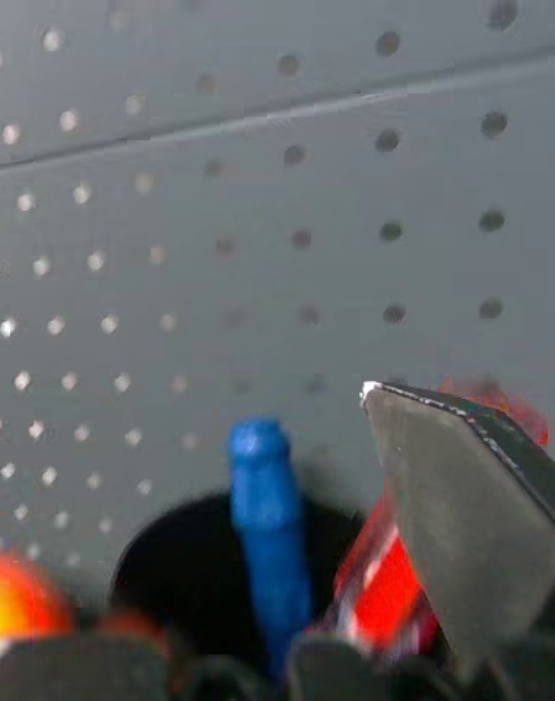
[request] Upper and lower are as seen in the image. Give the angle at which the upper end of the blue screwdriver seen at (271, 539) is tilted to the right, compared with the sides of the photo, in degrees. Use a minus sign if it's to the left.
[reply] -9
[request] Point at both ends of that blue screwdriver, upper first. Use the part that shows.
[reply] (252, 418) and (292, 676)
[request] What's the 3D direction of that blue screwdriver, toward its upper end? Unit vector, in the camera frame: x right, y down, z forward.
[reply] x=-0.16, y=-0.99, z=-0.02
